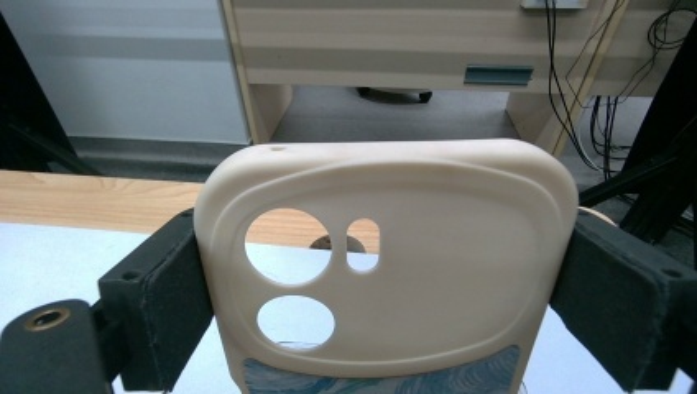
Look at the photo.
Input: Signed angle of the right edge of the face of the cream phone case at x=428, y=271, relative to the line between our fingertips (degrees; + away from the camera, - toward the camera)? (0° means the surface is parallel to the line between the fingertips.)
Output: 0
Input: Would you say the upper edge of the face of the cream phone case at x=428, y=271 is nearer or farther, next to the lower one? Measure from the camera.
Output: Nearer.
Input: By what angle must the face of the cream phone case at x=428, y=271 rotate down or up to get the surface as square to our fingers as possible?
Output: Turn it up by 5°.
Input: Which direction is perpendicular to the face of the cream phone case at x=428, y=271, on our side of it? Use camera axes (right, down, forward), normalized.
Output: x=0.01, y=0.39, z=-0.92
